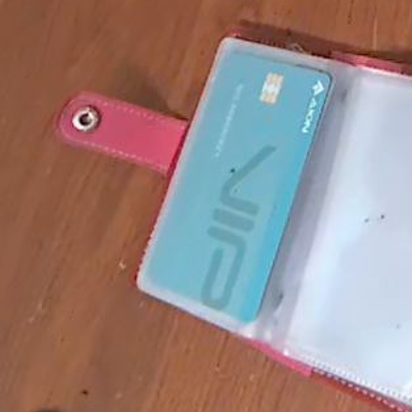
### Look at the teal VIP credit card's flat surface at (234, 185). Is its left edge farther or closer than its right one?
farther

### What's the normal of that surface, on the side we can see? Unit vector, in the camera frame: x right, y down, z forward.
[-0.67, -0.19, -0.72]

